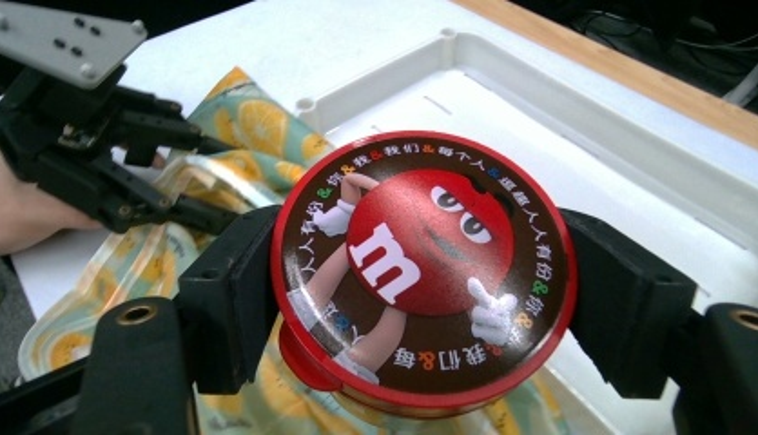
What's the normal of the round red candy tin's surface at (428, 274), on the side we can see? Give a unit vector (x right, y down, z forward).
(0.02, -0.48, -0.88)

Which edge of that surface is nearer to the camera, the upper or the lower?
the lower edge

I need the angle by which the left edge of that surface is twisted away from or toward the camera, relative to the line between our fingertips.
1 degree toward the camera

